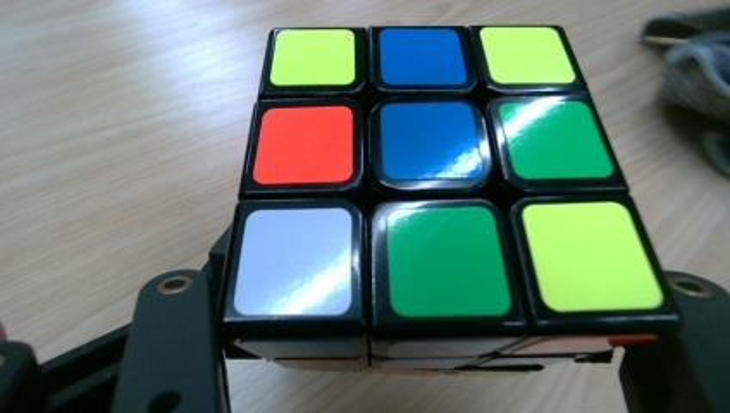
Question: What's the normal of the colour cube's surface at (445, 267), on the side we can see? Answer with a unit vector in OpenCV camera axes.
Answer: x=-0.04, y=-0.48, z=-0.88

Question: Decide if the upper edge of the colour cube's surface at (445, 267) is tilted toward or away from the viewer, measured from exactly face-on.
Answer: Away

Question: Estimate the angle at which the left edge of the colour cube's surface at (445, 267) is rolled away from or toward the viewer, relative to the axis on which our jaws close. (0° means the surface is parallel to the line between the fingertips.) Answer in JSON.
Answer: {"direction": "away", "degrees": 2}

